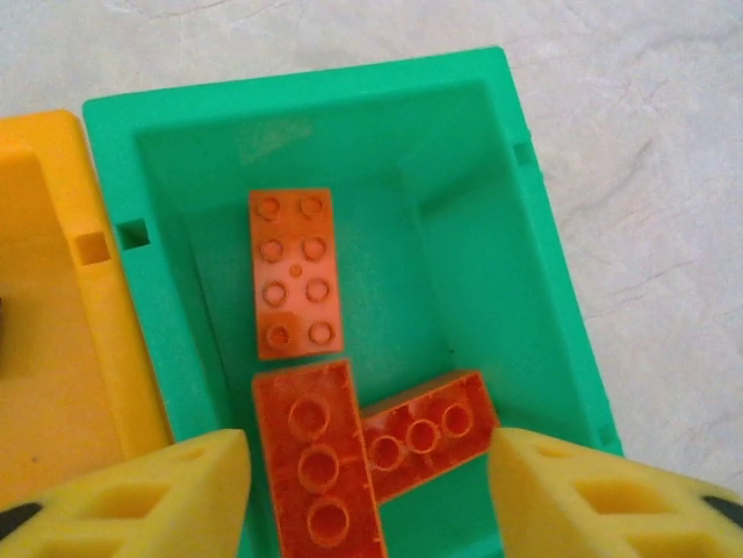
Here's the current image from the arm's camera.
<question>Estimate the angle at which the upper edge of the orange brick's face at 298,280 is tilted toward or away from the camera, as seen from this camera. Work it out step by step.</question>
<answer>Normal (right, down, forward): (0.28, -0.09, -0.96)
Result: away from the camera by 5 deg</answer>
